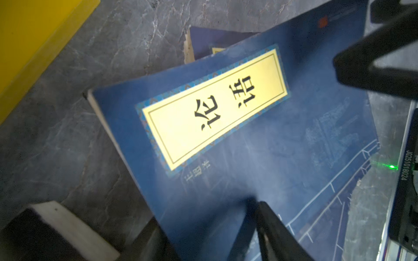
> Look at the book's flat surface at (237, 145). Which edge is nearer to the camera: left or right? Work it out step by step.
Normal (right, down, forward): (0.38, 0.00, -0.92)
Result: the left edge
